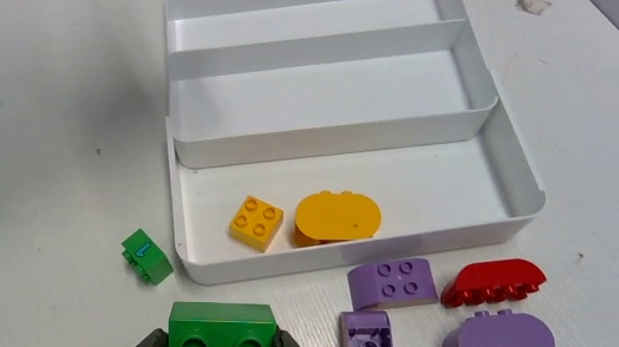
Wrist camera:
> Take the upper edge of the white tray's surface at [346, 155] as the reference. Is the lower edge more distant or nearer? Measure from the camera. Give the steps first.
Normal (right, down, forward): [0.06, -0.55, -0.83]
Result: Nearer
